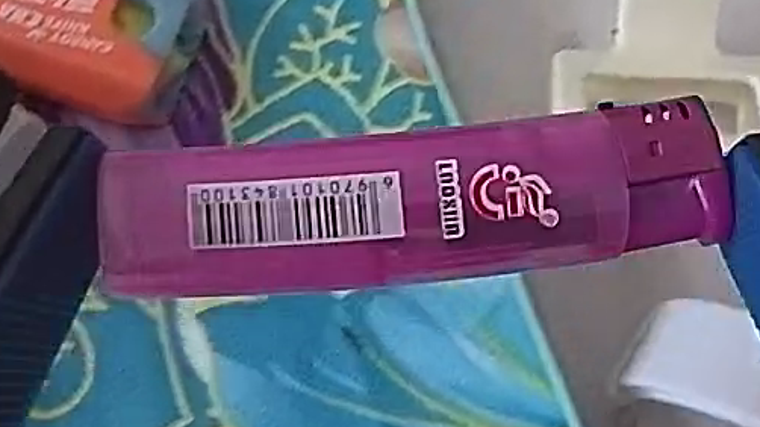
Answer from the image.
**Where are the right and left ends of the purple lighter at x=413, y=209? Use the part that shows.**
x=725, y=164 and x=99, y=229

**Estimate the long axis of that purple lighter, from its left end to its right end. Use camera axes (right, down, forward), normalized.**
[0.99, -0.10, -0.04]

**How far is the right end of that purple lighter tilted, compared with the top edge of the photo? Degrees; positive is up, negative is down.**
6

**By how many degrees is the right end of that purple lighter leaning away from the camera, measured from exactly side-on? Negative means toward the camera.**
0

